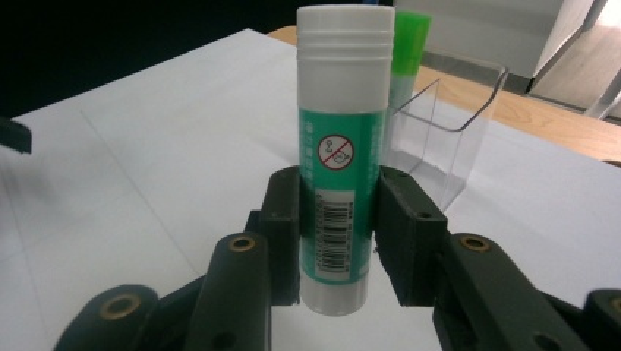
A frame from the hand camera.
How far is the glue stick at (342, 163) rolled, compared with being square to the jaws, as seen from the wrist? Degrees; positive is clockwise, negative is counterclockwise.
0
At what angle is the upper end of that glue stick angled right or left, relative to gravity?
Right by 4 deg
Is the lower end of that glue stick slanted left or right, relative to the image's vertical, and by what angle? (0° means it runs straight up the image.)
Left by 2 deg
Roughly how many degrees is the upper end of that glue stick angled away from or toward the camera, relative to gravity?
Away by 24 deg
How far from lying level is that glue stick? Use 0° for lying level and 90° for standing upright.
66 deg
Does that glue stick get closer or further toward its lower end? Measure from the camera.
Further
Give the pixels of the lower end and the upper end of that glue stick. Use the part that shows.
(335, 315) and (348, 5)
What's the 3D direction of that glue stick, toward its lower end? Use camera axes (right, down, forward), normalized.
[0.00, 0.93, 0.36]
